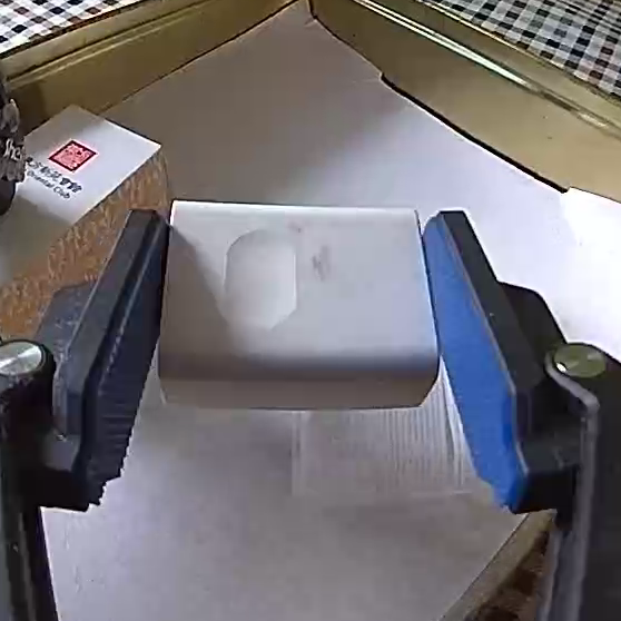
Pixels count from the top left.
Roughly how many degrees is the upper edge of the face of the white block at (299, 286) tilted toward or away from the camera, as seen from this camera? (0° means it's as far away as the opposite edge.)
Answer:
27 degrees away from the camera
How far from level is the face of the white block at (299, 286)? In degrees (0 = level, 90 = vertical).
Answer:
10 degrees
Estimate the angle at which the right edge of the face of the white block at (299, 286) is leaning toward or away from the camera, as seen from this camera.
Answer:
4 degrees away from the camera
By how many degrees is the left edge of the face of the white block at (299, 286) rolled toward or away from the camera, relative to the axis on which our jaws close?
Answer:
3 degrees toward the camera
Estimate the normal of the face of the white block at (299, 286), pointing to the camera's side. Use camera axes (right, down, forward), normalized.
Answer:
x=0.08, y=-0.42, z=-0.90
